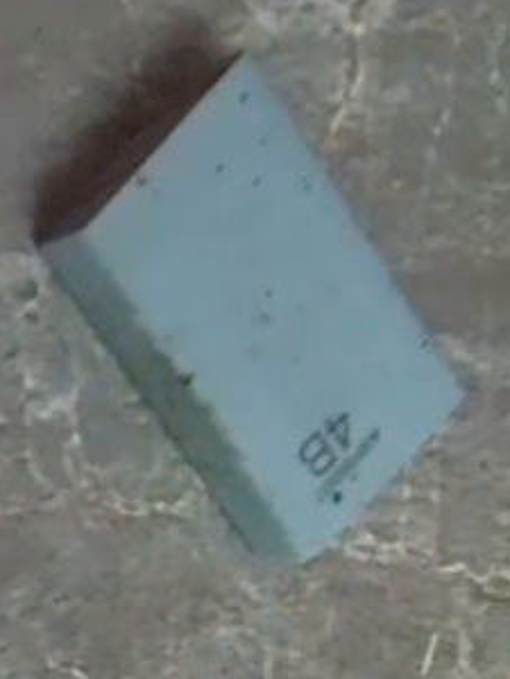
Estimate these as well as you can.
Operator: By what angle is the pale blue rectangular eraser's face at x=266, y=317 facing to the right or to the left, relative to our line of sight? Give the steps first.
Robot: Normal (right, down, forward): x=0.59, y=-0.06, z=-0.80
Result: To the right by 37°.
